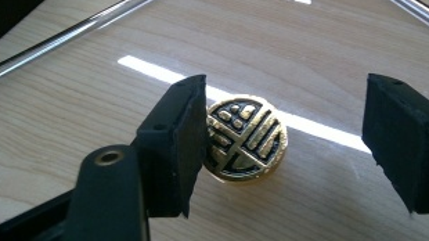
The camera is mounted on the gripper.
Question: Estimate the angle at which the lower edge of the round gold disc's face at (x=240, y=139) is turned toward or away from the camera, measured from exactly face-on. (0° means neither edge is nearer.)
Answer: toward the camera by 18 degrees

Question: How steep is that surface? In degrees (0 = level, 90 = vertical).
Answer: 3 degrees

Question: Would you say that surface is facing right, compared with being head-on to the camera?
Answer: no

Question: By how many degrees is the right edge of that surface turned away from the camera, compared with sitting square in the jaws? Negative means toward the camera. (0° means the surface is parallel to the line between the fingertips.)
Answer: -6

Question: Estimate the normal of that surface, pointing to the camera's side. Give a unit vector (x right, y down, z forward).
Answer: (-0.23, -0.36, -0.90)

